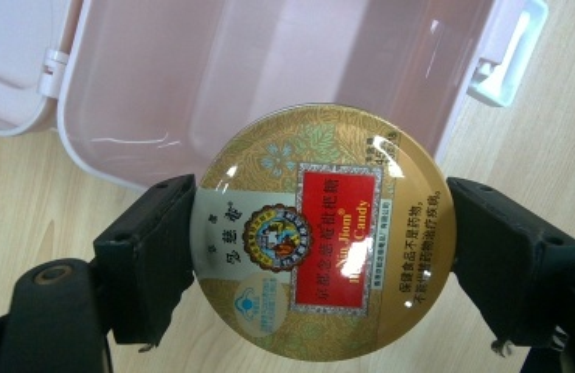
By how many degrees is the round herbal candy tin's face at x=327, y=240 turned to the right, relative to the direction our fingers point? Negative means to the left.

-3

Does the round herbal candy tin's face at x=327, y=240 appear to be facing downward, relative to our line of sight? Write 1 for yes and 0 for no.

1

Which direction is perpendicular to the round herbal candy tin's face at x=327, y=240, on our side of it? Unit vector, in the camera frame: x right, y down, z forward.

(-0.05, 0.15, -0.99)

